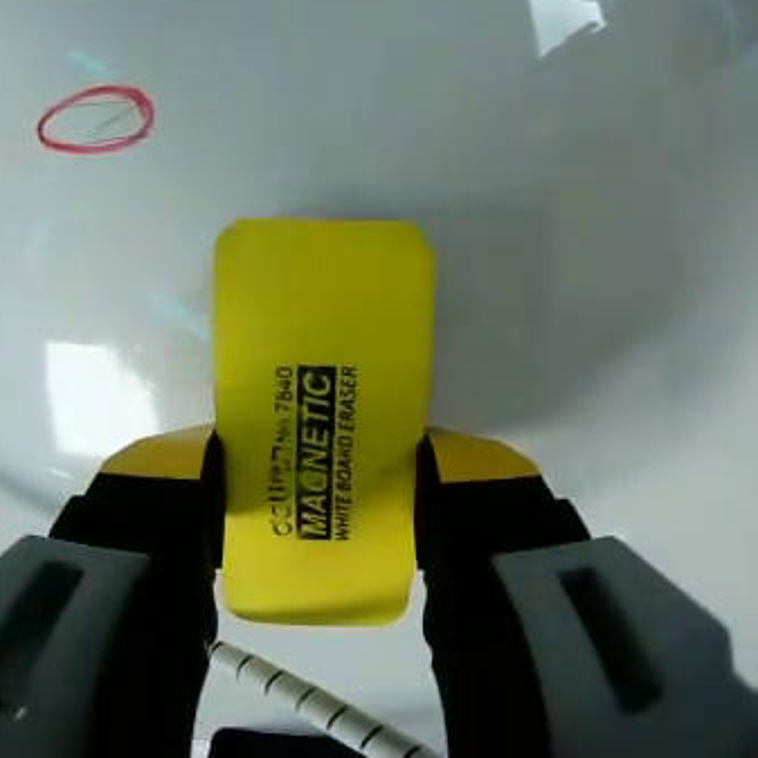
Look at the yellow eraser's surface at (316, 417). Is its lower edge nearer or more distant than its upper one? More distant.
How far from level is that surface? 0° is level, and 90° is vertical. 1 degree.
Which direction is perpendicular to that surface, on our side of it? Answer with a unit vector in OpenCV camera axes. x=0.10, y=0.22, z=-0.97
